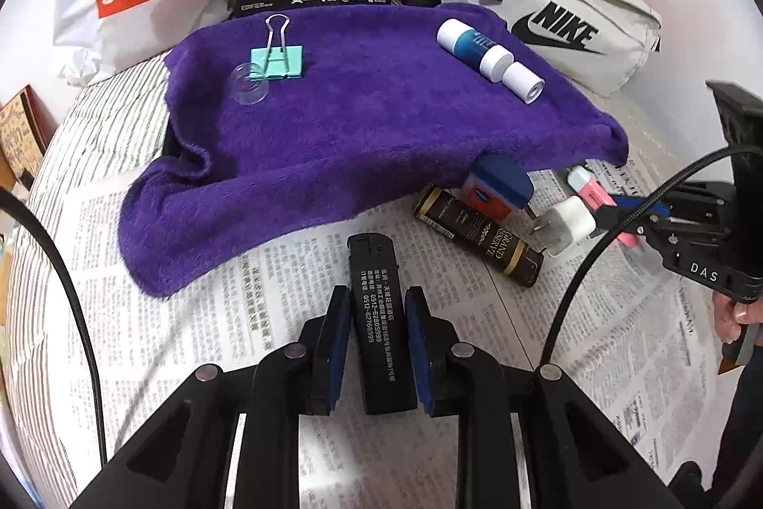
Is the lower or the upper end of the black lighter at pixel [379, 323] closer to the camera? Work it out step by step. Ends: upper [371, 232]; lower [389, 413]
Axis, lower to upper (right, down, forward): [-0.10, -0.90, 0.43]
Result: the lower end
